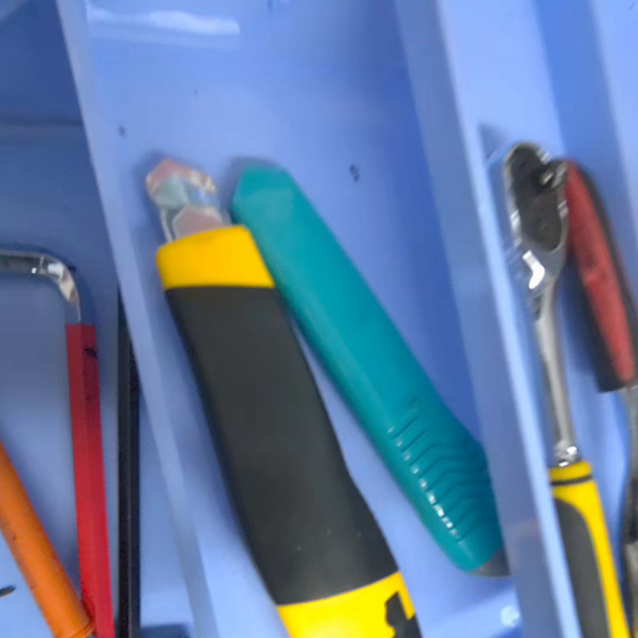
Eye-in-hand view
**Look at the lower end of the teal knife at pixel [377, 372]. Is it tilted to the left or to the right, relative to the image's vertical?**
To the right

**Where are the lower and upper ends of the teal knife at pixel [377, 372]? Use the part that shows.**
[501, 569] and [248, 168]

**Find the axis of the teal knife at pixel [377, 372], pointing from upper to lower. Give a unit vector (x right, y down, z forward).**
(0.57, 0.82, -0.03)

